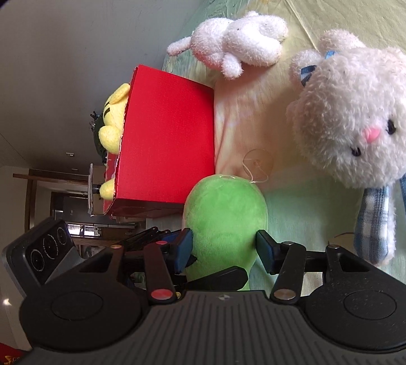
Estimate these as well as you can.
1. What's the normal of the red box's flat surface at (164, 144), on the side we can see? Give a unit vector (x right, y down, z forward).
x=0.51, y=-0.20, z=-0.84
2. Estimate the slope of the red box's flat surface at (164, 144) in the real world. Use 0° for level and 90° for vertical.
89°.
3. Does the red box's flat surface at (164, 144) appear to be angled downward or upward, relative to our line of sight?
Up.
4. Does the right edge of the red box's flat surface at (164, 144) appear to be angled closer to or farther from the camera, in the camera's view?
Farther.
